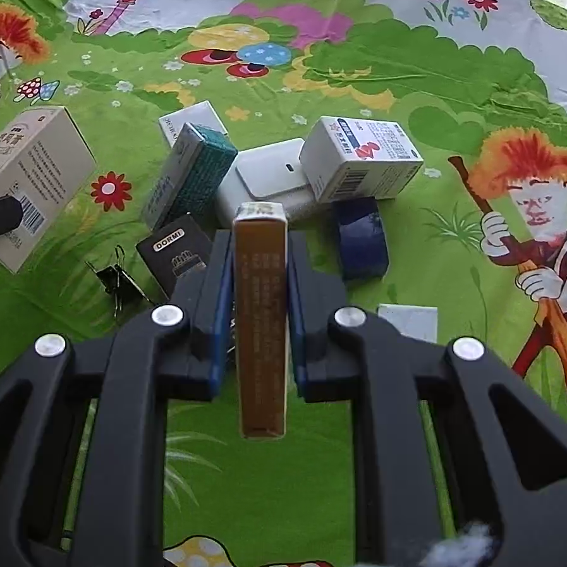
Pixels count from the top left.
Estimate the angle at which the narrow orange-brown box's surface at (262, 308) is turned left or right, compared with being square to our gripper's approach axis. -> Left by 1 degree
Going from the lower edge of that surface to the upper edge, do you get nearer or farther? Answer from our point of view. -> Nearer
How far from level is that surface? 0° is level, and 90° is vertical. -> 37 degrees
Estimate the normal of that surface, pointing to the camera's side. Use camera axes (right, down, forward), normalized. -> (0.04, 0.28, -0.96)
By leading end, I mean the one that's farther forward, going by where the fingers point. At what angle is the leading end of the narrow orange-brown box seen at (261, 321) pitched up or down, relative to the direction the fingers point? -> Up by 70 degrees
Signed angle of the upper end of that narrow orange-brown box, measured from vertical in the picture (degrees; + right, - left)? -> -1
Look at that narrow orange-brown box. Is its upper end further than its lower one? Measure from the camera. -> No
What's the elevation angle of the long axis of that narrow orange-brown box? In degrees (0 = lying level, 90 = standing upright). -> 37 degrees
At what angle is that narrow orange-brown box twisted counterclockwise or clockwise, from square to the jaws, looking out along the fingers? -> Counterclockwise by 1 degree
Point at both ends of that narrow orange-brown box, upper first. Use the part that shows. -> (260, 203) and (262, 438)
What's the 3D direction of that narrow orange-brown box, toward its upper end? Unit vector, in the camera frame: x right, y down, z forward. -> (0.00, -0.96, -0.28)
